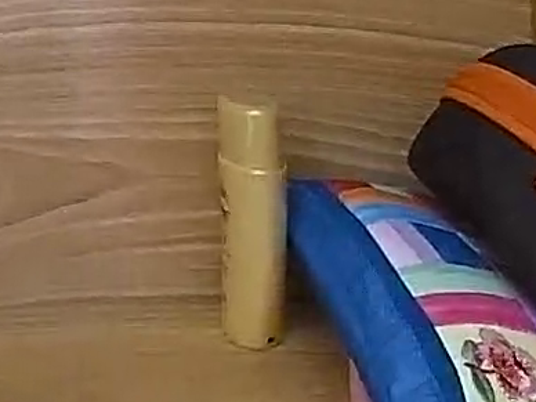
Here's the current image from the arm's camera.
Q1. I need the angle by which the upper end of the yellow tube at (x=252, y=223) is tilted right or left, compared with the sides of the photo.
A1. left by 2°

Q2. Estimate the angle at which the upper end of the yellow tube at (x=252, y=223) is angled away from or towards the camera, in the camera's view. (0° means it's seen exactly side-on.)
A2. towards the camera by 19°

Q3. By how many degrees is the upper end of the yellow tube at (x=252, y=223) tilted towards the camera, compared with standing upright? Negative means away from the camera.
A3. 0

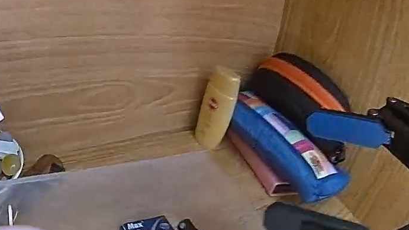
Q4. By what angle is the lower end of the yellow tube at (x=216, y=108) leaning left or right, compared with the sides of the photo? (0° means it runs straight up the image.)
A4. left by 16°

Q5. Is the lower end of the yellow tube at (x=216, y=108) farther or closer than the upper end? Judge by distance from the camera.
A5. farther

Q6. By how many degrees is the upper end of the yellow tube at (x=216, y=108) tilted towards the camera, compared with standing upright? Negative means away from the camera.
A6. -1

